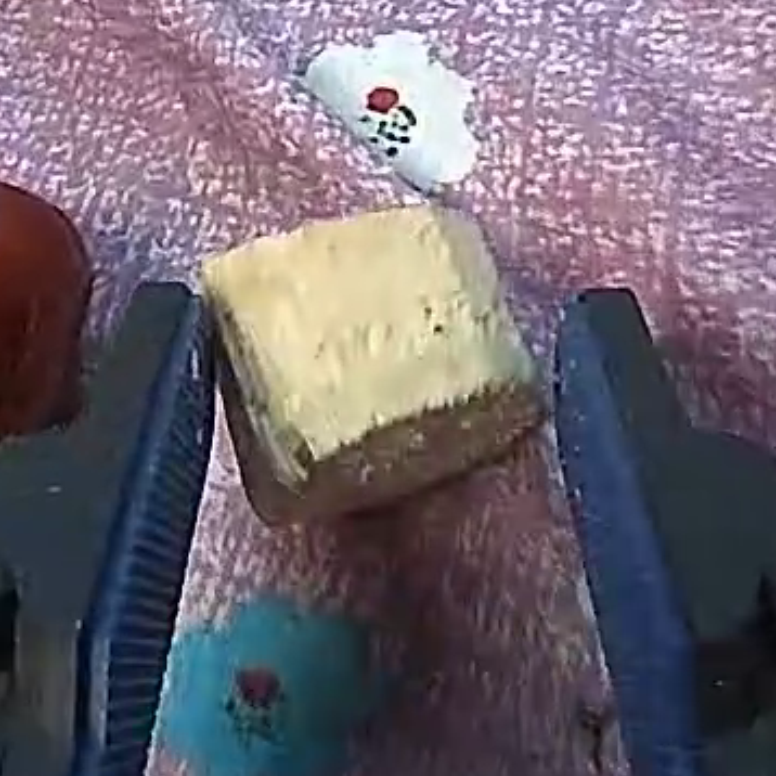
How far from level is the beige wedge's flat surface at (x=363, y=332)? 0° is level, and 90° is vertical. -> 4°.
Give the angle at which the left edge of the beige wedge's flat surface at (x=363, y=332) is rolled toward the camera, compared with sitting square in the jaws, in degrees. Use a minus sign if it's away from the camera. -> -10
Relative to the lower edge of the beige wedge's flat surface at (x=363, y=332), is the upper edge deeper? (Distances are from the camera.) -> Yes.
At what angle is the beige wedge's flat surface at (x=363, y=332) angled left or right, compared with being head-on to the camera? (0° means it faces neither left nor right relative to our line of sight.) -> Left by 11°.
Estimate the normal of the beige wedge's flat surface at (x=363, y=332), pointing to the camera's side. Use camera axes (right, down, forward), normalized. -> [-0.16, -0.27, -0.95]
